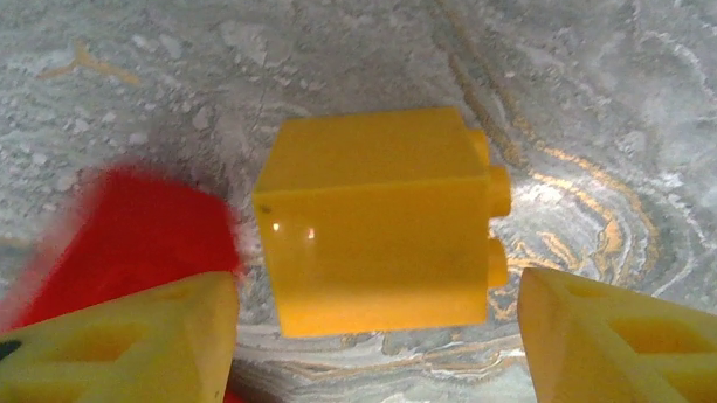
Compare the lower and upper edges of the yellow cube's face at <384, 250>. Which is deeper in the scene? lower
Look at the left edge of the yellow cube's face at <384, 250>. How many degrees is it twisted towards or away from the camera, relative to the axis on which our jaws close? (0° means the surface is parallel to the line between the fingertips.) towards by 1 degree
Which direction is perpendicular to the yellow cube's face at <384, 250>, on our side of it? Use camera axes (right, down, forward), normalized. (-0.01, 0.54, -0.84)
